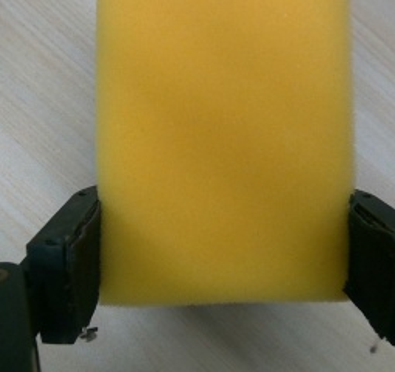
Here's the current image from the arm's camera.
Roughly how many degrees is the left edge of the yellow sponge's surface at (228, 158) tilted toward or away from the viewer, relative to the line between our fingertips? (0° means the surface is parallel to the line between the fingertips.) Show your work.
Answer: Normal (right, down, forward): (0.00, 0.01, -1.00)
Line between the fingertips: (1.00, 0.01, 0.02)
Result: 2 deg away from the viewer
